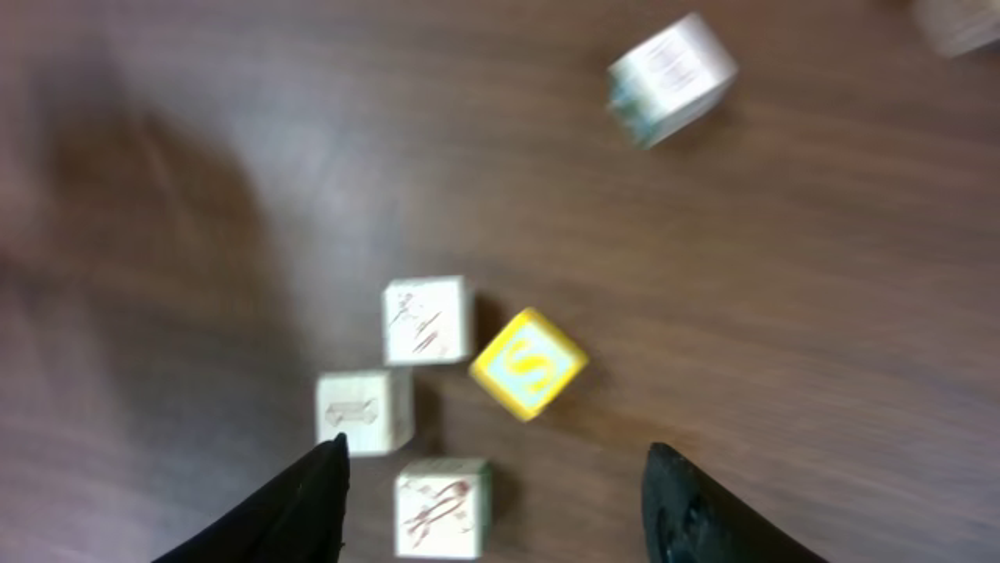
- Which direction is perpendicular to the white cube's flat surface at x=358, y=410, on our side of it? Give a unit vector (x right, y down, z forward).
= (-0.10, -0.10, -0.99)
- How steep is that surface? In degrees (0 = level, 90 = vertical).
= 1 deg
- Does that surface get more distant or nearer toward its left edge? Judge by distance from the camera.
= more distant
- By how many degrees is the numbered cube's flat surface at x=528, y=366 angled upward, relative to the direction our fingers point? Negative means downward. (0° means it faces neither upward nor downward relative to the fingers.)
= 31
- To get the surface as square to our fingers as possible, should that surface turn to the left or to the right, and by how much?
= turn it right by 7 deg
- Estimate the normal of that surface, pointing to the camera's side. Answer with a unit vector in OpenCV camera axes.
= (-0.10, -0.11, -0.99)
